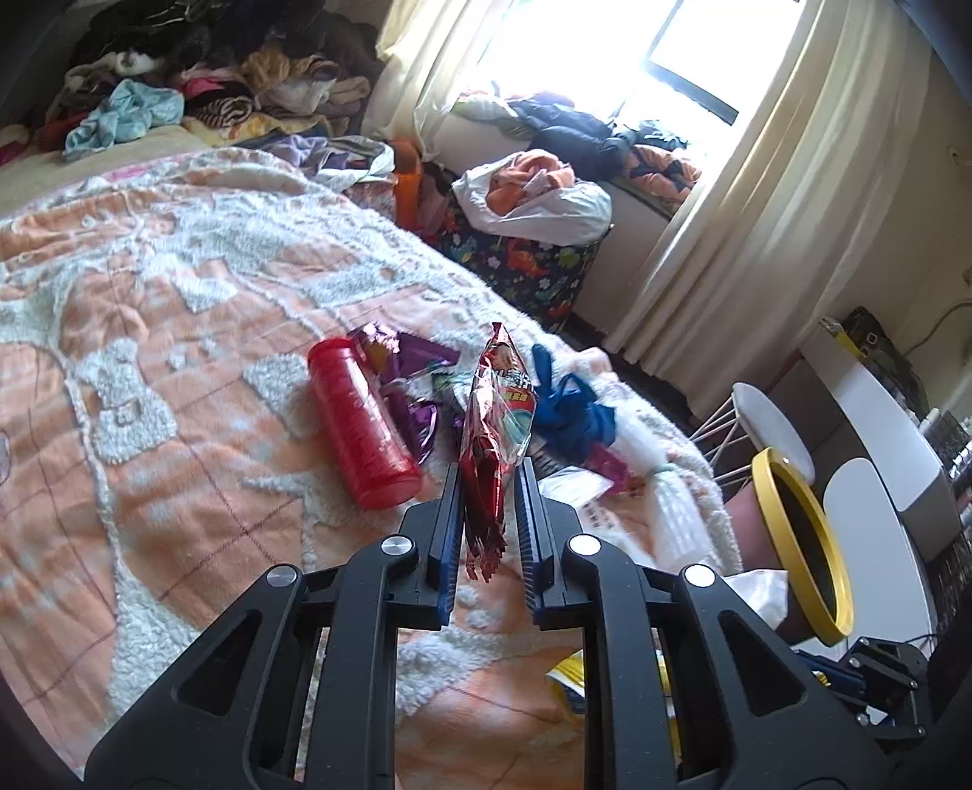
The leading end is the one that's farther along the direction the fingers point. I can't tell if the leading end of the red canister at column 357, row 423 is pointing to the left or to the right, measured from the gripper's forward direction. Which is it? left
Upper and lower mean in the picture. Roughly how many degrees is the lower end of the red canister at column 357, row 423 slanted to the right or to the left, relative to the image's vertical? right by 23°
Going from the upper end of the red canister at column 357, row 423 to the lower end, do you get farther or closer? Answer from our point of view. closer
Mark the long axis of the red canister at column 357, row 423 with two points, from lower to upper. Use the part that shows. column 394, row 506 and column 325, row 339
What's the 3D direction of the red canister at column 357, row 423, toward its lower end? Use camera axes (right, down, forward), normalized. x=0.50, y=0.75, z=-0.43
